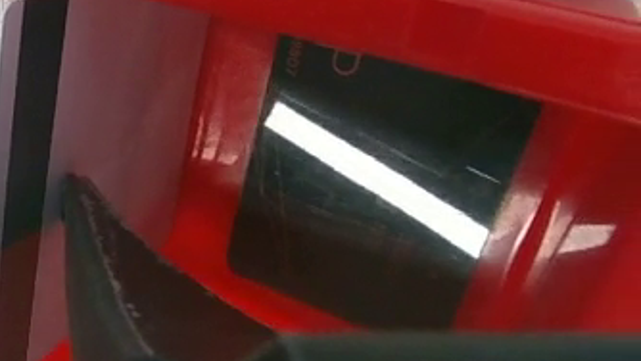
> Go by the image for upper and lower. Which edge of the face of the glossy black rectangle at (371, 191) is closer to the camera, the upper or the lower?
Upper.
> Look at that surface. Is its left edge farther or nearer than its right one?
Farther.
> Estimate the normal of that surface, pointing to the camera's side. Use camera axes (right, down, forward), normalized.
[-0.27, 0.38, -0.88]
